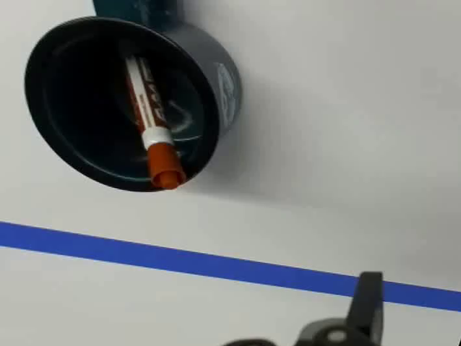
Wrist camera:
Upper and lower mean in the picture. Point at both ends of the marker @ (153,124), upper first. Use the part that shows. (132,54) and (171,189)
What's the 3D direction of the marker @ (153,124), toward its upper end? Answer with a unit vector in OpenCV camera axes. (-0.24, -0.79, 0.57)
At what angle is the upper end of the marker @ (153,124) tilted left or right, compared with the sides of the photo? Left by 16 degrees
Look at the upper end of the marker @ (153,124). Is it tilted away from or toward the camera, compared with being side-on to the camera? Away
